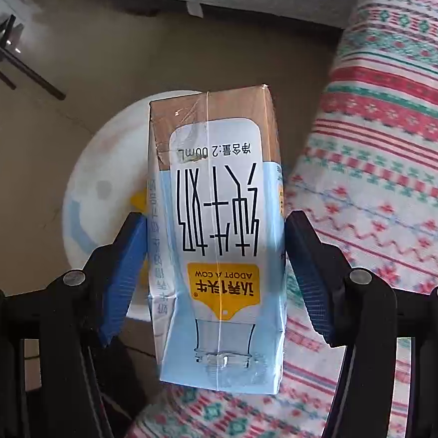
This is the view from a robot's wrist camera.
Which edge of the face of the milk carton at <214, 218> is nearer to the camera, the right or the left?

The right edge.

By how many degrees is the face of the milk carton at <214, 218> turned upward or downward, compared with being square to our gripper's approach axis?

Upward by 23 deg.

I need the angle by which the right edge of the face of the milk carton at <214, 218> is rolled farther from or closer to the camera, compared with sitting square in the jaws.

Closer to the camera by 15 deg.

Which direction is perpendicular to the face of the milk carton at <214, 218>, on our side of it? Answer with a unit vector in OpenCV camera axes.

[-0.25, 0.12, -0.96]

